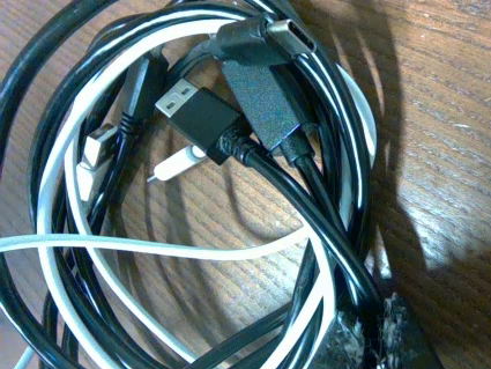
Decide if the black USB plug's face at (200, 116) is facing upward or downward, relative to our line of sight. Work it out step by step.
Normal (right, down, forward): [-0.46, -0.40, -0.79]
Result: Upward
